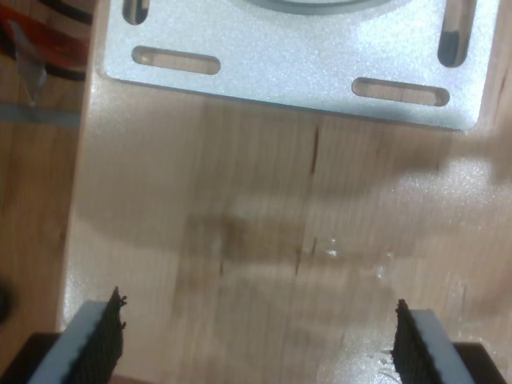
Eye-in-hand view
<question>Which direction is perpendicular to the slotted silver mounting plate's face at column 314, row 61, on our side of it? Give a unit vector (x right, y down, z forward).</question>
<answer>[-0.11, 0.12, -0.99]</answer>
